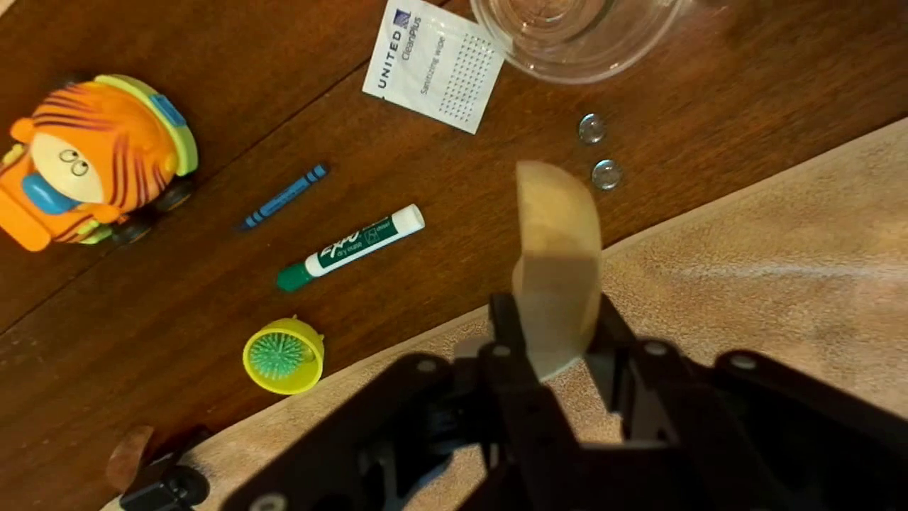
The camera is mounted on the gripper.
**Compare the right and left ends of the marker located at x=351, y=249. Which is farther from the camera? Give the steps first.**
Ends: right x=422, y=214; left x=276, y=285
Axis, left to right (right, down, forward): x=0.88, y=-0.41, z=-0.24
Result: the left end

